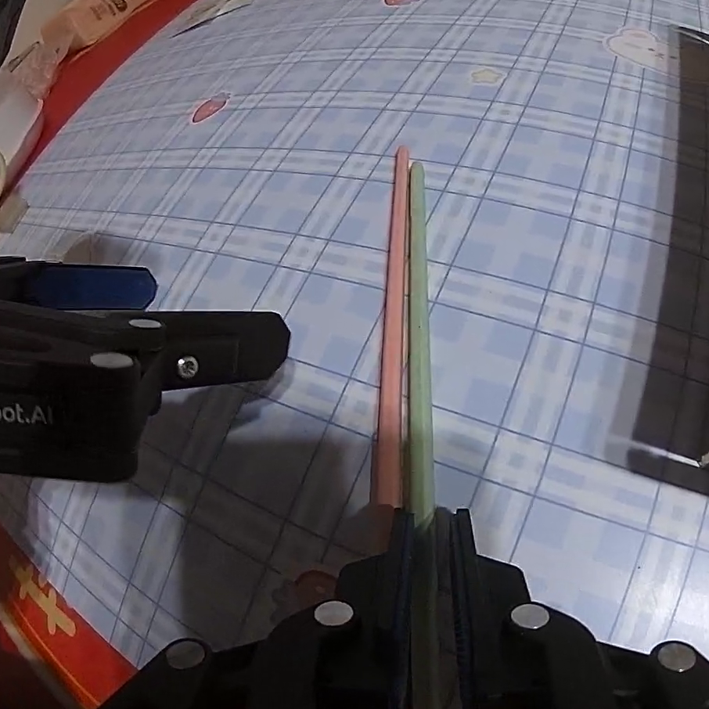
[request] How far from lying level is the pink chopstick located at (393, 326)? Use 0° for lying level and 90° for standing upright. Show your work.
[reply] Ends: upper (403, 146); lower (387, 508)
Axis, lower to upper (right, down, forward): [0.07, -0.90, 0.42]
Up: [-0.30, -0.43, -0.85]
Result: 0 deg
